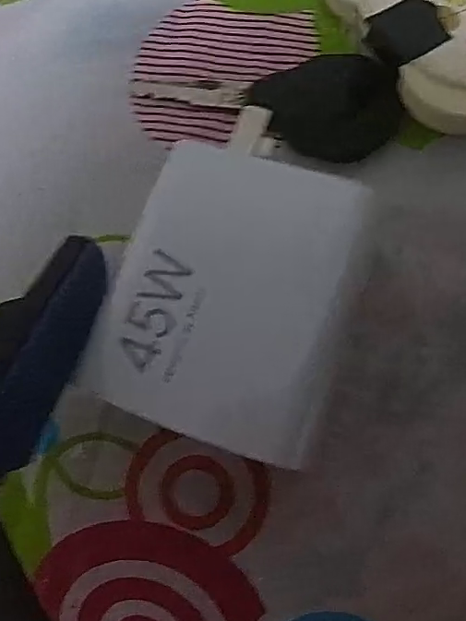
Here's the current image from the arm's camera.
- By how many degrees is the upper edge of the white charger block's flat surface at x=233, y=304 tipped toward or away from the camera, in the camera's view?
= 14 degrees away from the camera
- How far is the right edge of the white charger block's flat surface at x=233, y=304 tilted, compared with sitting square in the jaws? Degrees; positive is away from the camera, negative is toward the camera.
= -4
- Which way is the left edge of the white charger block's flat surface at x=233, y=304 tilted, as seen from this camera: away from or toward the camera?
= Away from the camera
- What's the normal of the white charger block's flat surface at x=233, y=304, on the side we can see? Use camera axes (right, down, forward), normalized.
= (-0.15, -0.23, -0.96)
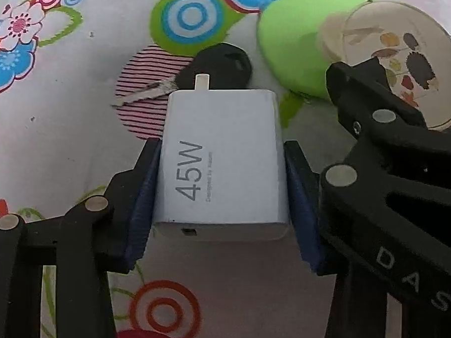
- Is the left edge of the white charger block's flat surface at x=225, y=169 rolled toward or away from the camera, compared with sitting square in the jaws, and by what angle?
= 5 degrees away from the camera
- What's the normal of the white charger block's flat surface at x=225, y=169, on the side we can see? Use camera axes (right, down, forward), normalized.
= (-0.05, -0.41, -0.91)
